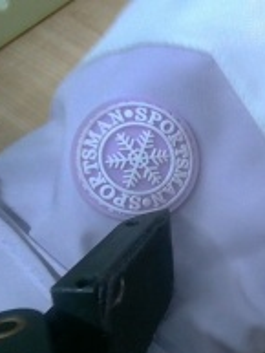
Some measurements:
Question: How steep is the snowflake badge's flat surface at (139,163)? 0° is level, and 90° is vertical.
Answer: 45°.

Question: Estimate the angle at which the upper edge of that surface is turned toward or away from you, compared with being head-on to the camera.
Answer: Toward me by 4°.

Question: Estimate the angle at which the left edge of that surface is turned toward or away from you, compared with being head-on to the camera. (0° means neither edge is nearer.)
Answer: Away from me by 6°.

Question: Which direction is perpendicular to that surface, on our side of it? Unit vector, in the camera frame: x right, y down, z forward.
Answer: x=-0.12, y=0.10, z=-0.99

